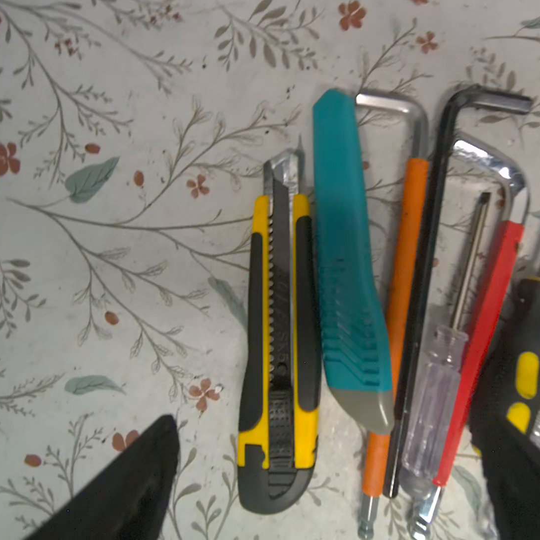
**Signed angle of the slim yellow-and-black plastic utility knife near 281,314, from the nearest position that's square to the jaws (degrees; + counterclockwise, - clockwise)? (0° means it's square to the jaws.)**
0

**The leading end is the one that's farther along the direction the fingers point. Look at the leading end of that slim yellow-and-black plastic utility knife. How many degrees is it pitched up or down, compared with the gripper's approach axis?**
56° up

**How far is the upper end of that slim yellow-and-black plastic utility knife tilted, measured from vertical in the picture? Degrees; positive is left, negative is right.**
0

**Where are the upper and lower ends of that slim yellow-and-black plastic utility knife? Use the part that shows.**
282,150 and 280,512

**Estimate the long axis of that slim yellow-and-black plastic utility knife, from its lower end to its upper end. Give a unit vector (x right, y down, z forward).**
x=0.01, y=-1.00, z=0.06

